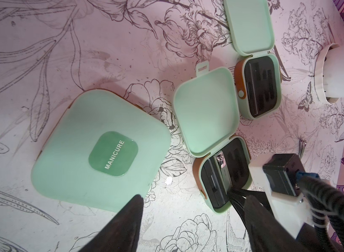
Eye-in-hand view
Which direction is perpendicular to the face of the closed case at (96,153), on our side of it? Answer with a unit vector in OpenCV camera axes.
(0.34, 0.10, -0.93)
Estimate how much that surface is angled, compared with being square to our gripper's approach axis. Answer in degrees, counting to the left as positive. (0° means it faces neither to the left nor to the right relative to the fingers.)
-31
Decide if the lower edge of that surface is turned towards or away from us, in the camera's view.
away
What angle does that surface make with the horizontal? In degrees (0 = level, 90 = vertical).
0 degrees
